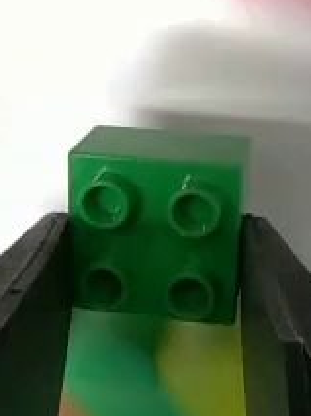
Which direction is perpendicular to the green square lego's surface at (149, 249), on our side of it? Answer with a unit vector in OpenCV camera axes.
x=-0.16, y=0.33, z=-0.93
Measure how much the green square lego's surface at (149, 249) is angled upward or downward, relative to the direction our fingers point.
up by 36°
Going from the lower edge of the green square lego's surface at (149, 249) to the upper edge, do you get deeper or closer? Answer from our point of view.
closer
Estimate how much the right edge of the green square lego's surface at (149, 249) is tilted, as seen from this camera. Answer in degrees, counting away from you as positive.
-10
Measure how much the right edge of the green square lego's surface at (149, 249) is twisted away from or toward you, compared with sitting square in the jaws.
toward by 7°
